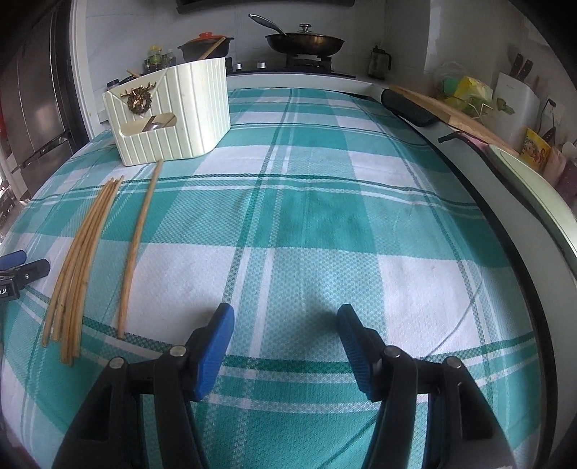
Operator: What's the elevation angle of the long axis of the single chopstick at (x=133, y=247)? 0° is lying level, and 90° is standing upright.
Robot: 0°
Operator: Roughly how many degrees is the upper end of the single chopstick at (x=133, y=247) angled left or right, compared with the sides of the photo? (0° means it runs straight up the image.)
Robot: Right by 13°
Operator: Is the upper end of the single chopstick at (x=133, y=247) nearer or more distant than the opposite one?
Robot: More distant
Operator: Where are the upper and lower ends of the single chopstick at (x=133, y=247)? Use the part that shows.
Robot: (x=162, y=159) and (x=121, y=339)
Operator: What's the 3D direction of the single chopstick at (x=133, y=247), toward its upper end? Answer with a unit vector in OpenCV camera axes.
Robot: x=-0.26, y=-0.71, z=0.65
